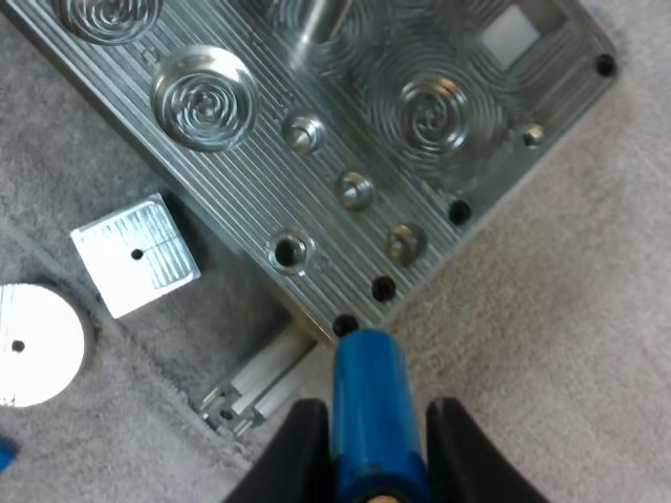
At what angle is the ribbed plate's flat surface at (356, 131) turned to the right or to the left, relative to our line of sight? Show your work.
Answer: Normal (right, down, forward): (0.20, -0.03, -0.98)
Result: Right by 13°
